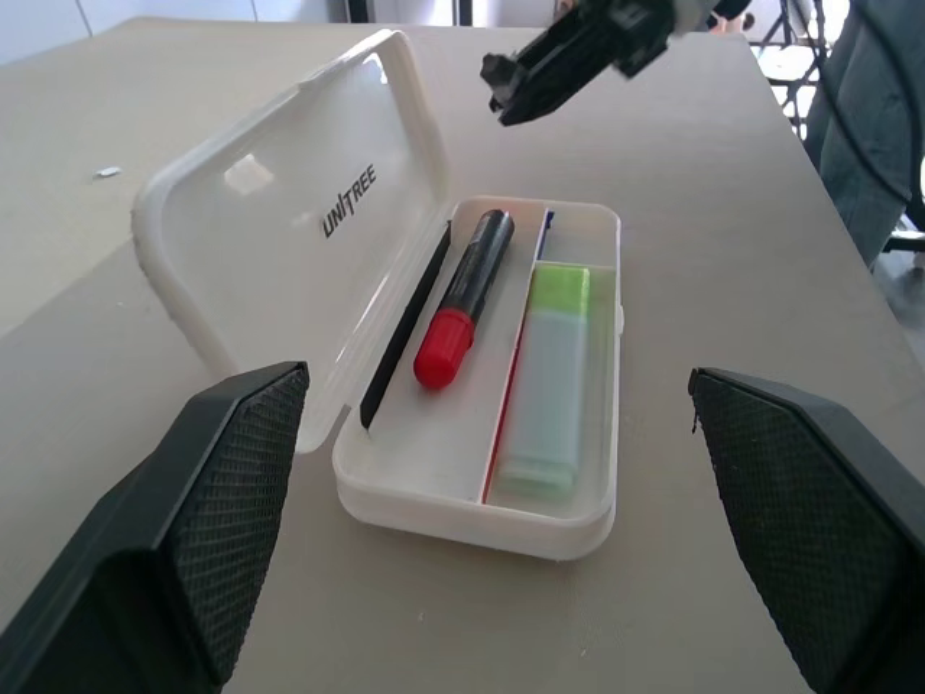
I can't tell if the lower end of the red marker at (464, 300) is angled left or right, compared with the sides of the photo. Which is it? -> Left
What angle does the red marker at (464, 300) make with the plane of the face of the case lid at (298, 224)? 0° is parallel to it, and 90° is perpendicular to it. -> 3 degrees
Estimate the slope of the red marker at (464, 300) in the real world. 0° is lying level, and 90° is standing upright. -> 0 degrees
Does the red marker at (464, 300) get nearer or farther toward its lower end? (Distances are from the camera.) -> Nearer
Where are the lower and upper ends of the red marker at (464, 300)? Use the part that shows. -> (427, 387) and (502, 211)
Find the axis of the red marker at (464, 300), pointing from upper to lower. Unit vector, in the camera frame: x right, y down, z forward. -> x=-0.25, y=0.64, z=-0.73
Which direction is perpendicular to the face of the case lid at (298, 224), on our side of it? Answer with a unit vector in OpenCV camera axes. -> x=0.95, y=-0.05, z=-0.30
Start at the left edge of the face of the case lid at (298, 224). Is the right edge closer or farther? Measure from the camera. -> Farther
